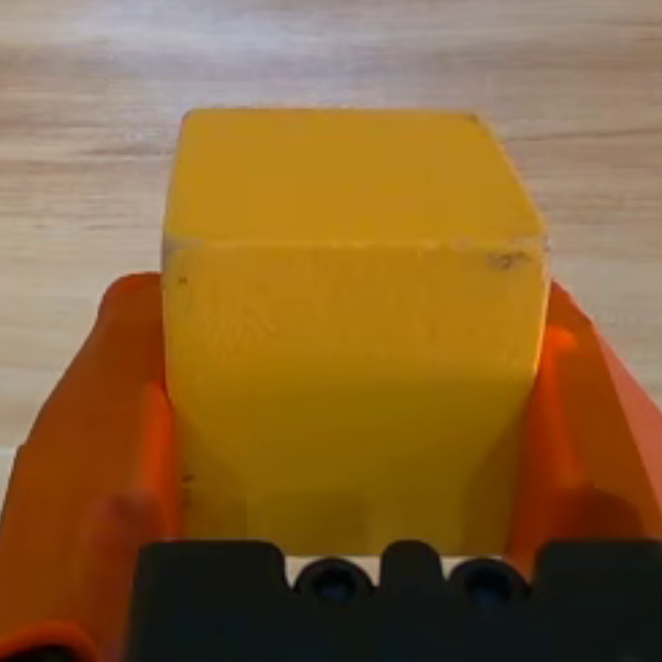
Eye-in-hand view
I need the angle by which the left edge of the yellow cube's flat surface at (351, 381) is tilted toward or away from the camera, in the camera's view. Toward by 5°
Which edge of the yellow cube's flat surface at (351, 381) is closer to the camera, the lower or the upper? Upper
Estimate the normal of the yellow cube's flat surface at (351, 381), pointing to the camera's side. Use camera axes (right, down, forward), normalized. (0.05, 0.49, -0.87)
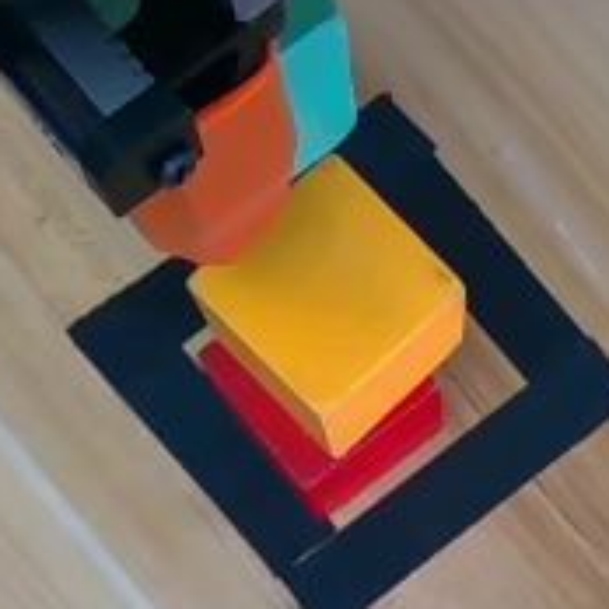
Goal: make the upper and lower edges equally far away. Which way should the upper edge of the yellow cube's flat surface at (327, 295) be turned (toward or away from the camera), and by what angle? Turn it toward the camera by 19°
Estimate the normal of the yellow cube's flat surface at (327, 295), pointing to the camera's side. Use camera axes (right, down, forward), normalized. (-0.10, -0.33, -0.94)
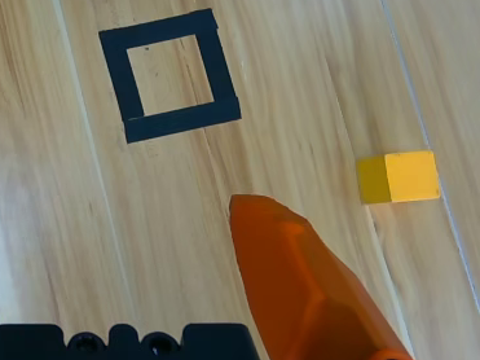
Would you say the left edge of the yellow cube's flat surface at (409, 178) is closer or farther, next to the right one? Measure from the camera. Closer
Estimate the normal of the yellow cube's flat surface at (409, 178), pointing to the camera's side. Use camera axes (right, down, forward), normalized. (0.33, -0.11, -0.94)
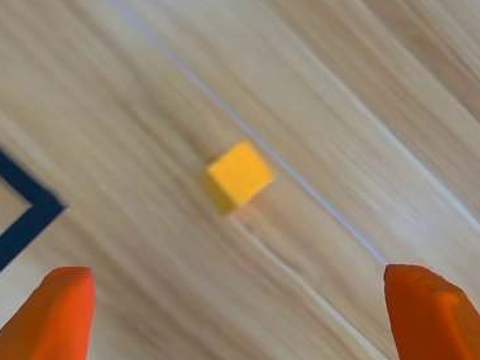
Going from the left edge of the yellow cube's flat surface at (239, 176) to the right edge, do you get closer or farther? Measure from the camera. Farther
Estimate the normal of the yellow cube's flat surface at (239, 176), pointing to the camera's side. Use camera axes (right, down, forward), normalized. (0.29, -0.25, -0.92)
